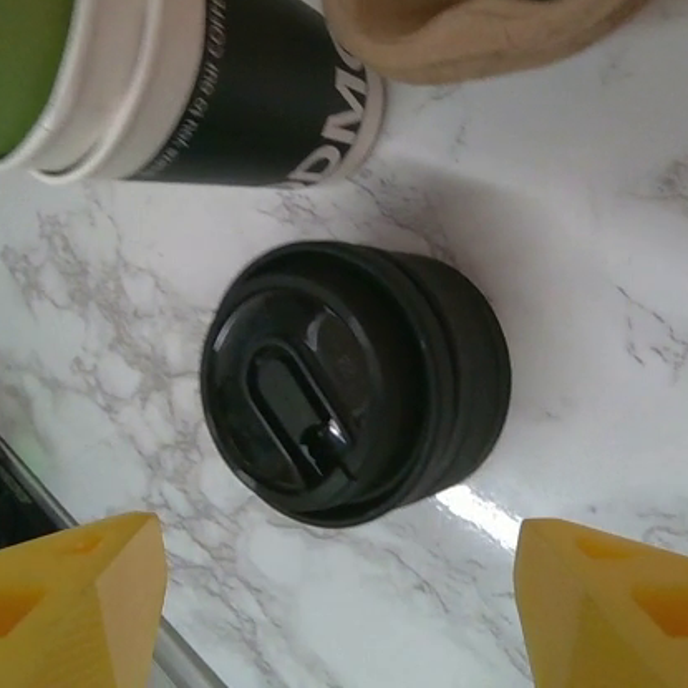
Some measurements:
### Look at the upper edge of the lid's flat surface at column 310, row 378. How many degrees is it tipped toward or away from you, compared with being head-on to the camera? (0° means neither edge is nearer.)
Toward by 5°

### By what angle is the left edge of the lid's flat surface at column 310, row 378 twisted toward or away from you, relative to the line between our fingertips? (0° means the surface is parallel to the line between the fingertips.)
Away by 33°

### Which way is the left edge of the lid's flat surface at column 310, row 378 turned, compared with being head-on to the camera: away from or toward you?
Away

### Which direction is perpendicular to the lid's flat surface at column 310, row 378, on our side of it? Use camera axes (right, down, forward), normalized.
x=-0.55, y=0.03, z=-0.84

